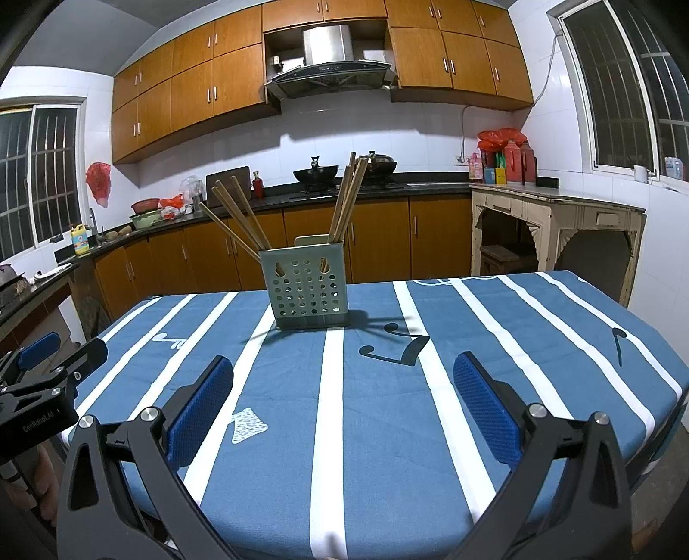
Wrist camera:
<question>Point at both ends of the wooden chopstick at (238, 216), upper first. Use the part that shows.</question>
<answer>(215, 182) and (263, 250)</answer>
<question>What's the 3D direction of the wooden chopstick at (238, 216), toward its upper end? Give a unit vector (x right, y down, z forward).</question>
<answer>(-0.44, -0.71, -0.56)</answer>
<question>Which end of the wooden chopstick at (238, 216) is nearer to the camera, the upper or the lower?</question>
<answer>the upper end</answer>
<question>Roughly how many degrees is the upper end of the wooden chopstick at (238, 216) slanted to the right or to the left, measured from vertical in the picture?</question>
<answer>35 degrees to the left</answer>
